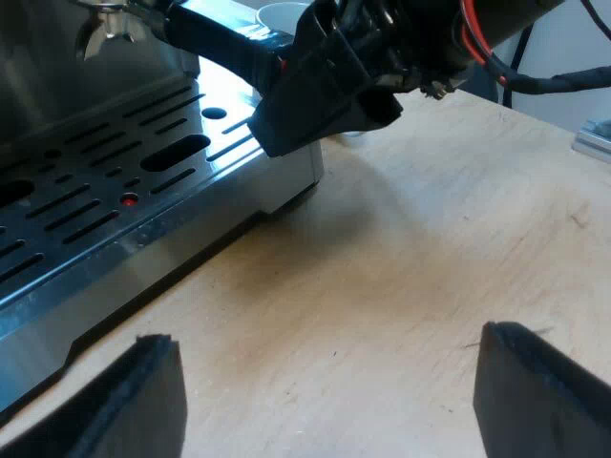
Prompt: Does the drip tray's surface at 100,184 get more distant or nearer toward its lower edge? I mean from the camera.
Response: Nearer.

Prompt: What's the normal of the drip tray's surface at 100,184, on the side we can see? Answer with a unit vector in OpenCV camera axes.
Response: (0.11, -0.76, -0.64)

